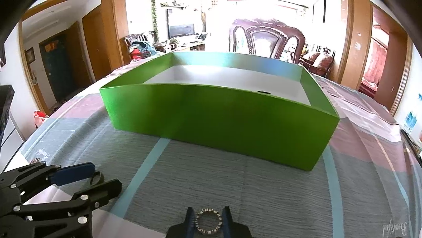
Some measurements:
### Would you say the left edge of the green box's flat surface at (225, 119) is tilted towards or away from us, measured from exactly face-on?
Away

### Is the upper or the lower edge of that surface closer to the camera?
Upper

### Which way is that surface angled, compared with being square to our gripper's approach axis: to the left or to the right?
Left

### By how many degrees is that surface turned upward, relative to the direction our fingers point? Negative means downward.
-38

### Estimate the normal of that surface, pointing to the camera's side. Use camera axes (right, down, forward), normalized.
x=-0.31, y=0.53, z=-0.79

